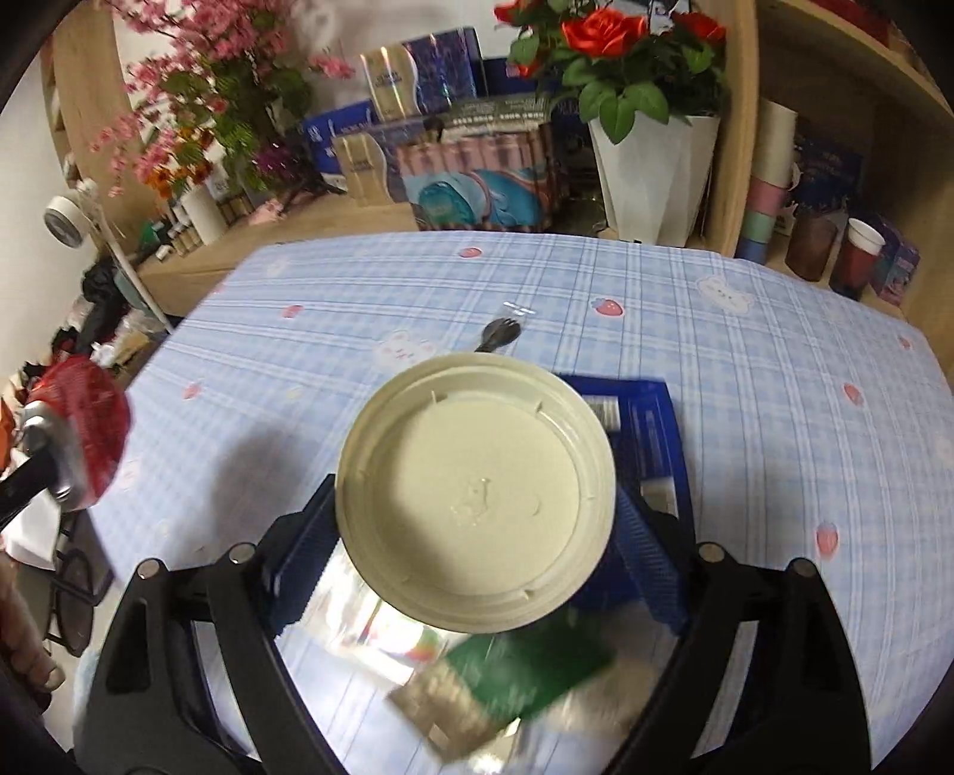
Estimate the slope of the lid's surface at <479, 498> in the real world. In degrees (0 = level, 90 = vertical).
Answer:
16°
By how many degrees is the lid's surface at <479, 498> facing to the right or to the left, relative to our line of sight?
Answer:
to the left by 6°
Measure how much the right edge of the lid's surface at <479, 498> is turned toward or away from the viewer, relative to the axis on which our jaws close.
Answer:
toward the viewer by 6°
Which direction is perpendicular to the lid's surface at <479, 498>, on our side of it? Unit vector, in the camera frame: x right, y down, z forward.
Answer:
[-0.11, -0.41, -0.91]
